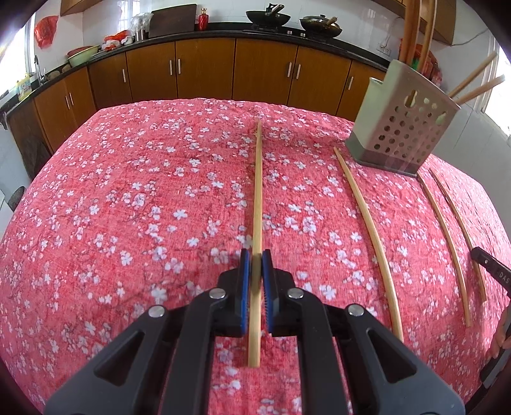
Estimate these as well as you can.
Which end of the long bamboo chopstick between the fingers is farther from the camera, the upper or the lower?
Upper.
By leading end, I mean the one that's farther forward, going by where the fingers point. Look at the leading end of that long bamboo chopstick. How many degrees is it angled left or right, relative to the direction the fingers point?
2 deg right.
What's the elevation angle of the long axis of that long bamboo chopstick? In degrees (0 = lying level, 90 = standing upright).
1 deg.
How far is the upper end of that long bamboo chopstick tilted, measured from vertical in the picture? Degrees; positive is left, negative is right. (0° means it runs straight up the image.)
-1
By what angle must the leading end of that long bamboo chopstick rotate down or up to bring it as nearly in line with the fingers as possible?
Turn it 36 deg down.
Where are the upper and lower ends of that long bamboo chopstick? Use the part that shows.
<259, 120> and <253, 367>
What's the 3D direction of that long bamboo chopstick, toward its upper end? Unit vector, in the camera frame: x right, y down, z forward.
x=0.03, y=-0.77, z=0.63
